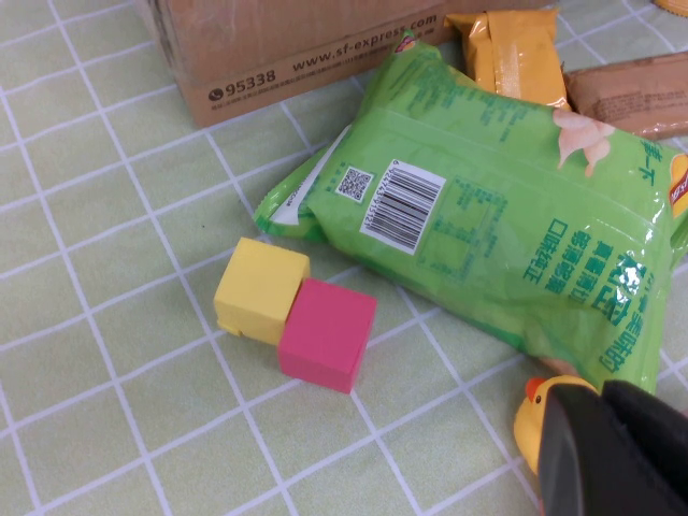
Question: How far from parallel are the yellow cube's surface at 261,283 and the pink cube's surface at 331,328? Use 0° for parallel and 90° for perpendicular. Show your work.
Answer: Normal (right, down, forward): (0.02, -0.48, -0.88)
Other normal: (0.00, -0.46, -0.89)
Result: 2°

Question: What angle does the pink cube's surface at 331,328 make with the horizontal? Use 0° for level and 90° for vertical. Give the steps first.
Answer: Normal (right, down, forward): (0.00, -0.46, -0.89)
Up: (0.03, -0.49, -0.87)
Result: 3°

